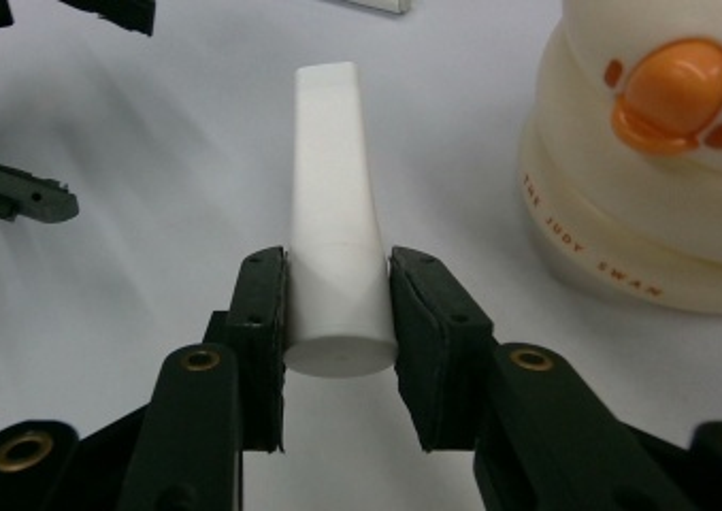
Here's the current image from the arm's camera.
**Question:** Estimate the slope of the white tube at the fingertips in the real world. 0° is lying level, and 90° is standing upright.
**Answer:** 9°.

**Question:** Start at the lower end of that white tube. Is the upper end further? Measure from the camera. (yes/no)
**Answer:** Yes.

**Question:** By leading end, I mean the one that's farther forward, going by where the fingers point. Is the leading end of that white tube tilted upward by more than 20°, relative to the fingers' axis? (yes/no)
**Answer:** Yes.

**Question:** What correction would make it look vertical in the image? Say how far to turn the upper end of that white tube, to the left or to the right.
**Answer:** Turn it right by 2°.

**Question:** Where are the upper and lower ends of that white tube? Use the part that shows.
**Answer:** 327,64 and 340,378

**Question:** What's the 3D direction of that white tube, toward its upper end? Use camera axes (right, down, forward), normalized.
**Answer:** [-0.06, -0.82, 0.56]

